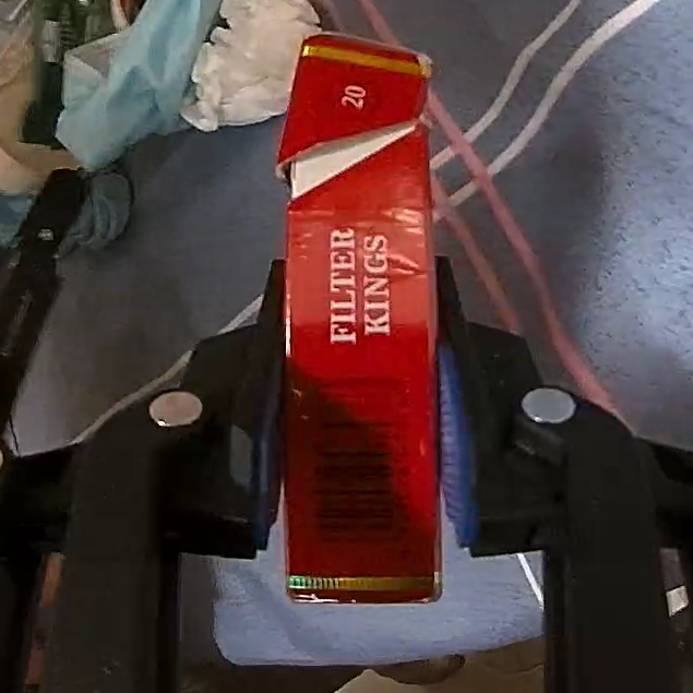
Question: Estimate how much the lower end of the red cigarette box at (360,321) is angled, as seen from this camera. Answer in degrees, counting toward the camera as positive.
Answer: 3

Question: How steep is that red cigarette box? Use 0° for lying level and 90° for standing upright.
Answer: 2 degrees

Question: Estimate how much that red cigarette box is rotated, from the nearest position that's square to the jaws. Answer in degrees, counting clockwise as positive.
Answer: -2

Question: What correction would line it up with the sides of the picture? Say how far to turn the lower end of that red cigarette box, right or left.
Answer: Turn it 1 degree left

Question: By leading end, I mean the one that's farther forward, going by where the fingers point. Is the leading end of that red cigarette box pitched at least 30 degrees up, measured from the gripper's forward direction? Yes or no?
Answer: Yes

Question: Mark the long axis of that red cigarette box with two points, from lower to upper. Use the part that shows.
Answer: (367,603) and (354,34)

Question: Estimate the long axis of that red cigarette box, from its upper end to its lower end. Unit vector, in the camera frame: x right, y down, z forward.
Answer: (0.02, 1.00, 0.00)

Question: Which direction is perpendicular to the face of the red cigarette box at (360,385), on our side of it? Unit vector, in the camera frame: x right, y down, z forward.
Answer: (-0.04, 0.01, -1.00)

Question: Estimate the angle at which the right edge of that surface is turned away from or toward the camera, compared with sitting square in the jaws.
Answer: 1 degree toward

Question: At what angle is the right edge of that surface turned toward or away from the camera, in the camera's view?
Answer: 1 degree toward

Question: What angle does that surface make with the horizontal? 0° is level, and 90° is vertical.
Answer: 37 degrees

